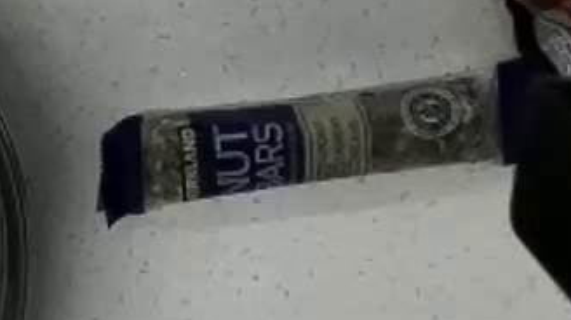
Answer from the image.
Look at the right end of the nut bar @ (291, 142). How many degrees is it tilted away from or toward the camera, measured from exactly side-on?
10° away from the camera
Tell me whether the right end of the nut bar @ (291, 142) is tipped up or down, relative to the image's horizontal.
Up
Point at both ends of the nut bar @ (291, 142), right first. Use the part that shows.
(505, 111) and (93, 171)
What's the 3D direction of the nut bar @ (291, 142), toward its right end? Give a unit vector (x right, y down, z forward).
x=0.97, y=-0.16, z=0.17
